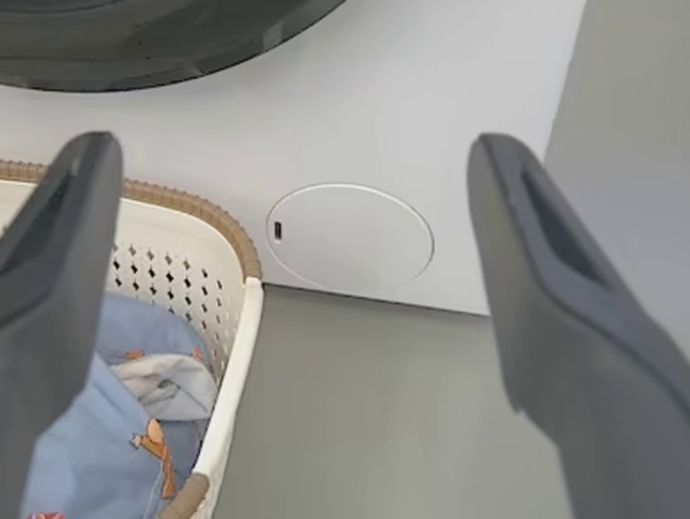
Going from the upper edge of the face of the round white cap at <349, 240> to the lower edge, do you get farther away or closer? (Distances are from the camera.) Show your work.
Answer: Normal (right, down, forward): [-0.12, 0.78, -0.61]
Result: Farther away.
